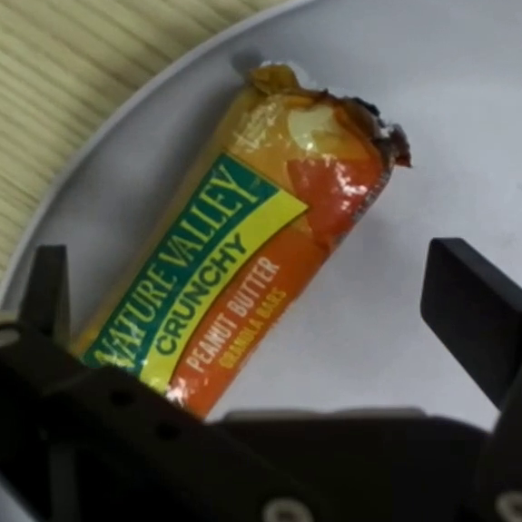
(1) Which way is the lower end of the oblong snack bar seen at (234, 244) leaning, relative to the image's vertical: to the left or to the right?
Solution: Left.
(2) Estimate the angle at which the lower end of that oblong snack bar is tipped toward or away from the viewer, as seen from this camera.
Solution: Away by 8 deg.
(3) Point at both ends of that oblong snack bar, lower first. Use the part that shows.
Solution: (126, 396) and (344, 88)
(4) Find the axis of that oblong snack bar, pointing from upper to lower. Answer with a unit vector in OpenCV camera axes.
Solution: [-0.57, 0.81, 0.12]
